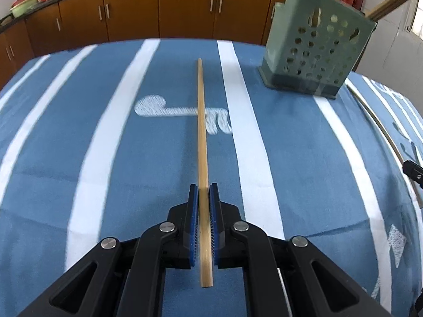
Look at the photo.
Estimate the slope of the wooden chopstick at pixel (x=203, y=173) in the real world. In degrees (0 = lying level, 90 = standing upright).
3°
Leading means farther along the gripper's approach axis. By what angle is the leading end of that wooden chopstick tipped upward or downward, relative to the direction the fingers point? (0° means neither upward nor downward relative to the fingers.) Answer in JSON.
{"direction": "up", "degrees": 33}
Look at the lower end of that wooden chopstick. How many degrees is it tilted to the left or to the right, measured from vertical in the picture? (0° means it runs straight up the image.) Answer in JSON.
{"direction": "right", "degrees": 2}
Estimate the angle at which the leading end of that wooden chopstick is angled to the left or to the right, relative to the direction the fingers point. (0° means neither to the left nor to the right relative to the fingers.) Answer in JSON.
{"direction": "left", "degrees": 2}
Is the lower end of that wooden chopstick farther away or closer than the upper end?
closer
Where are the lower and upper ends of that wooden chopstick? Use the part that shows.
(x=206, y=287) and (x=199, y=58)
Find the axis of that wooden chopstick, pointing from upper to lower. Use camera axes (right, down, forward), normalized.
(0.05, 0.80, -0.59)
